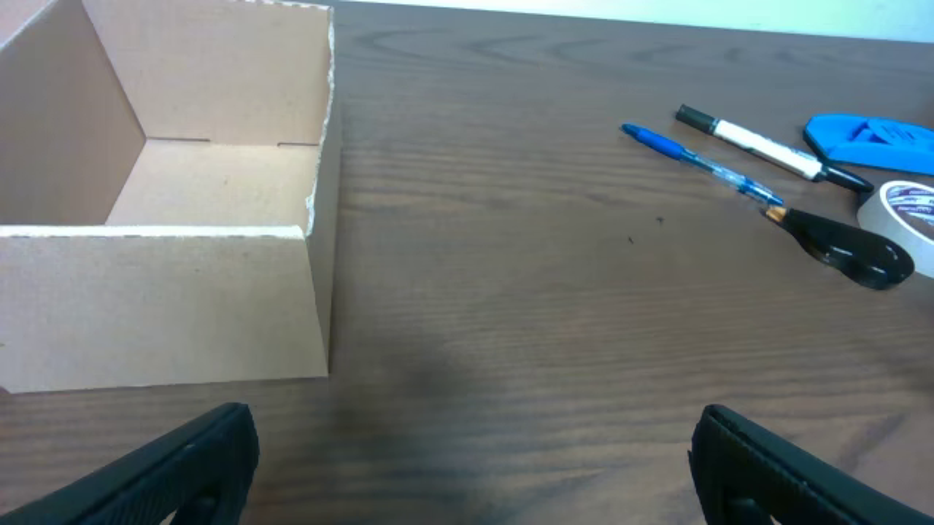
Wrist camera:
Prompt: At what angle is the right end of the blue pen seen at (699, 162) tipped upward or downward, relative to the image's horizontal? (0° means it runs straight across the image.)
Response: 26 deg downward

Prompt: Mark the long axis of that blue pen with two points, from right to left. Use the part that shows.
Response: (783, 203) and (622, 125)

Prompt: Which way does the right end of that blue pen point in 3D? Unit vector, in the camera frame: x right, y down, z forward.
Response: x=0.82, y=0.51, z=-0.26

